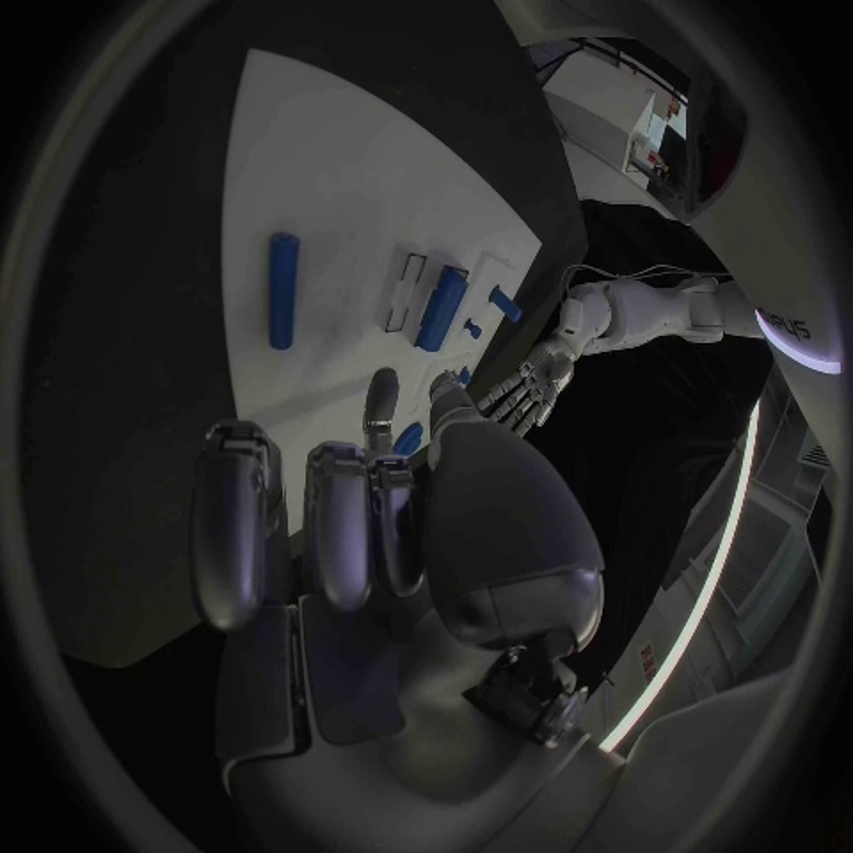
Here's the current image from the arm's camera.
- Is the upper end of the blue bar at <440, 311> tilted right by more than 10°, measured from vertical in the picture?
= yes
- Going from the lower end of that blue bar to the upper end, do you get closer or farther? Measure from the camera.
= closer
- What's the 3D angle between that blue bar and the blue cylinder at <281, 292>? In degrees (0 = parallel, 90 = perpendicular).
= 2°
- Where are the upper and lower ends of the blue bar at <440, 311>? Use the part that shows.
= <457, 271> and <425, 350>
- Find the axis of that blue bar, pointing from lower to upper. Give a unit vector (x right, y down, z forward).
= (0.39, -0.65, -0.64)
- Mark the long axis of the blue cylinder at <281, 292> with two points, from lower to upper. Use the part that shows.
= <280, 349> and <285, 234>
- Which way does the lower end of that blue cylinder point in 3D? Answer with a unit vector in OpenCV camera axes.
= (-0.37, 0.66, 0.66)
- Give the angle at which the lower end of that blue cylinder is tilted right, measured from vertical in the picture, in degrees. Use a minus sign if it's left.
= -3
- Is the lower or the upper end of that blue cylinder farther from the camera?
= lower
